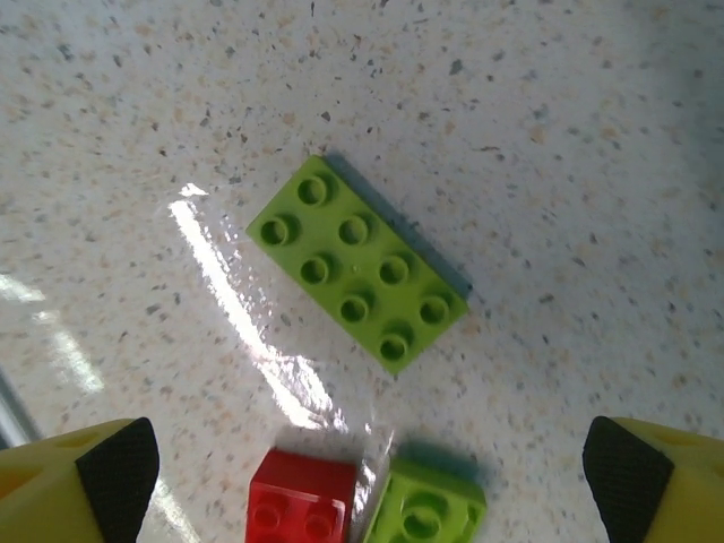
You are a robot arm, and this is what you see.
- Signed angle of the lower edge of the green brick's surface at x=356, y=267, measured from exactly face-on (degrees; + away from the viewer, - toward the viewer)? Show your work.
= Normal (right, down, forward): [-0.08, 0.12, -0.99]
Result: 6
